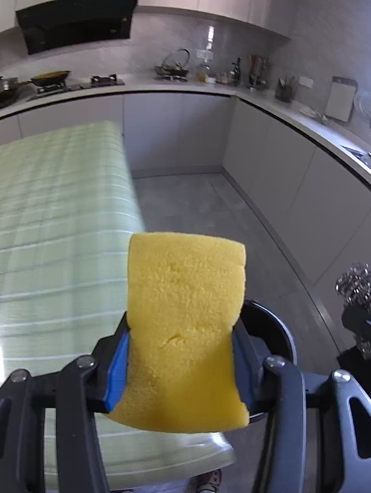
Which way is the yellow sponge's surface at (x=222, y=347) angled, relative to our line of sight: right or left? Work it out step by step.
Normal (right, down, forward): (0.08, -0.49, -0.87)
Result: right

